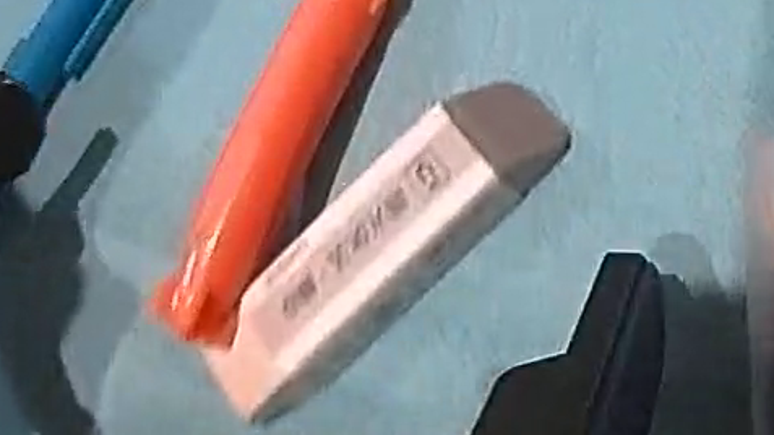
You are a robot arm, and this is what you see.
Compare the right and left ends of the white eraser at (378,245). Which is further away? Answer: left
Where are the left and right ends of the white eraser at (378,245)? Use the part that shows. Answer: (226,397) and (535,94)
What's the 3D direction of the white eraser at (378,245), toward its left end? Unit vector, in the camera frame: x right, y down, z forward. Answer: [-0.71, 0.68, 0.18]
